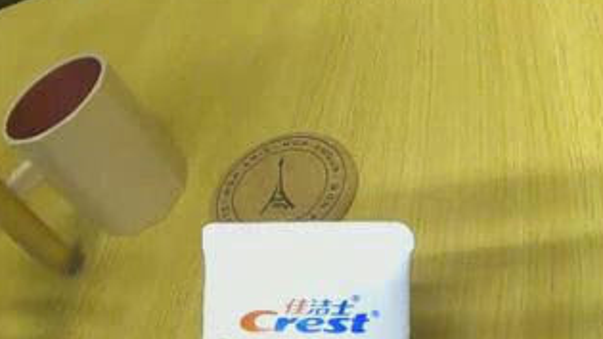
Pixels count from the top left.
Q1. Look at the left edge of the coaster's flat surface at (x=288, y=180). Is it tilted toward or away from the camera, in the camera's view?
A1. away from the camera

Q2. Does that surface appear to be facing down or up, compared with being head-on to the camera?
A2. up

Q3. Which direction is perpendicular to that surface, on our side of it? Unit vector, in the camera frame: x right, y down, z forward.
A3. x=-0.40, y=-0.60, z=-0.69

